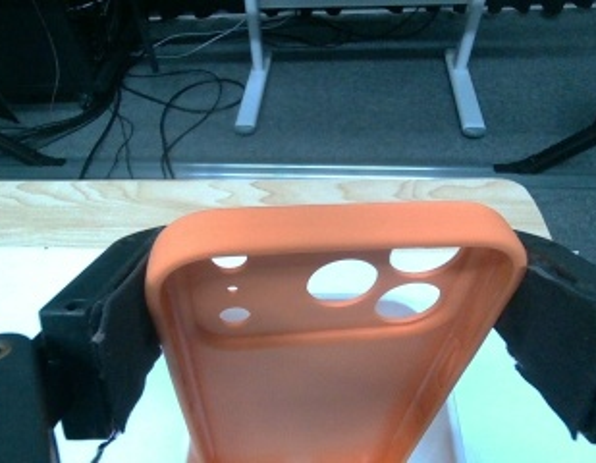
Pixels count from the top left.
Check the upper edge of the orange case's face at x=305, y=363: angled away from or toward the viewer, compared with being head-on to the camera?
toward the viewer
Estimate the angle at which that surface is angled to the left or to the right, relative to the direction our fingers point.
4° to the right
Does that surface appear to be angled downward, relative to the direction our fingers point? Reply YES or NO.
YES
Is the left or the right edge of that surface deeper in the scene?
the right edge
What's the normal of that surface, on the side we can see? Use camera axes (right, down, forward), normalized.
[0.09, 0.61, -0.79]
